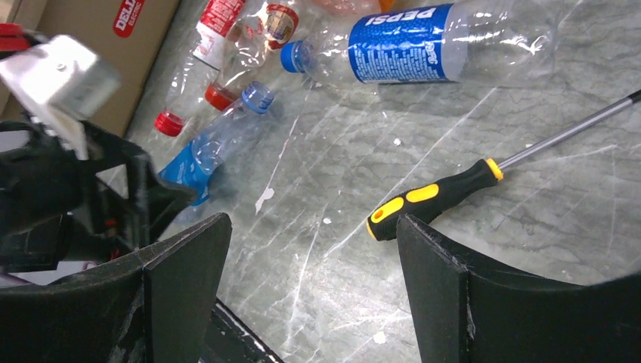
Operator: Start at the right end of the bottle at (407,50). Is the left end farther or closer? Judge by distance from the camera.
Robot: farther
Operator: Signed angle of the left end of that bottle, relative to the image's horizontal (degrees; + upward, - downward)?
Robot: -3
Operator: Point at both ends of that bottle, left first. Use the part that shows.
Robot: (280,57) and (558,41)
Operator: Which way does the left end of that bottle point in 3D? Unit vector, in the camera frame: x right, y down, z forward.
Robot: (-0.76, -0.19, 0.62)
